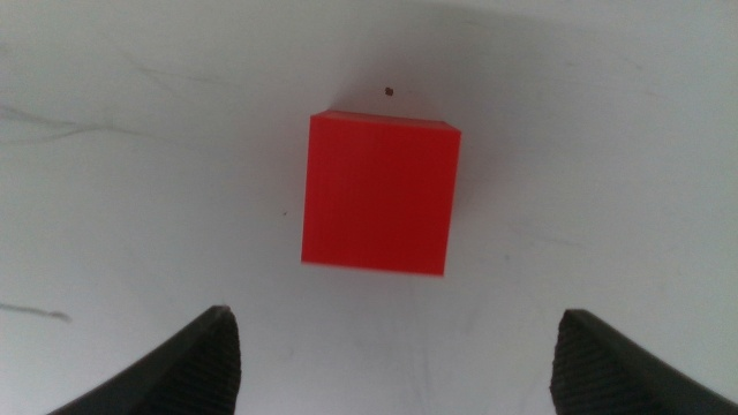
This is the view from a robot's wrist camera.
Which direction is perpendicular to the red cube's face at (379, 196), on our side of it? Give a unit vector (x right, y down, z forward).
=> [0.03, 0.20, -0.98]
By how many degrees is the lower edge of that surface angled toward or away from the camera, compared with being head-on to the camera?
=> 11° away
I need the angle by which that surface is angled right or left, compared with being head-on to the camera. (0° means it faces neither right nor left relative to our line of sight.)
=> 3° right
